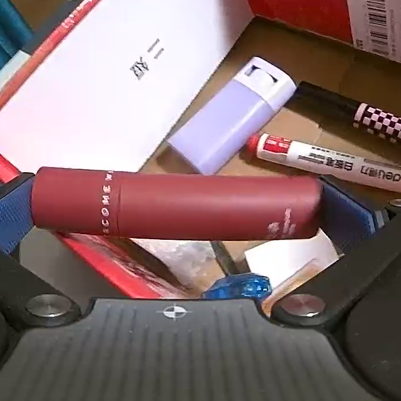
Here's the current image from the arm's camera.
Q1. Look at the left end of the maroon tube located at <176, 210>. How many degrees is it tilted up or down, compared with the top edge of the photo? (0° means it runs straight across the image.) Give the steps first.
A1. Ends: left <30, 200>; right <321, 209>
Result: Up by 2 deg

